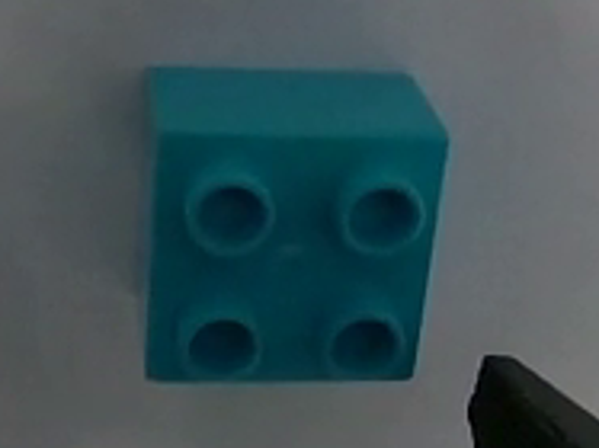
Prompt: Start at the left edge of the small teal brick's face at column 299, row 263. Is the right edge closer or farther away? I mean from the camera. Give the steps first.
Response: Normal (right, down, forward): (0.14, 0.42, -0.89)
Result: farther away

